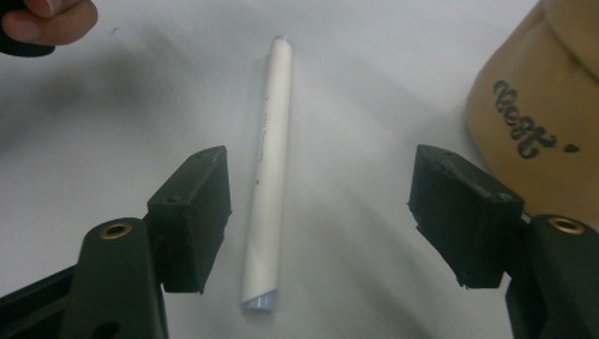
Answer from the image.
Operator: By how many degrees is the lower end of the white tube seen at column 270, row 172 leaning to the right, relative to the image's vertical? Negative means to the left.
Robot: -5
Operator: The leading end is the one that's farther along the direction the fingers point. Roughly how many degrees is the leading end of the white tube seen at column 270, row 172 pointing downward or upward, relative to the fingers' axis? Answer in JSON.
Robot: {"direction": "up", "degrees": 40}
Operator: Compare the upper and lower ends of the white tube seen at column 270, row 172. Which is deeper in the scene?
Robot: upper
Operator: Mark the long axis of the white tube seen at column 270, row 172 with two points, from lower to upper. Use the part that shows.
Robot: column 258, row 311 and column 282, row 36
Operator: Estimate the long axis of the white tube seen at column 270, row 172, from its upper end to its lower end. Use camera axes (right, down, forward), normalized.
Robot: [-0.02, 0.84, -0.53]
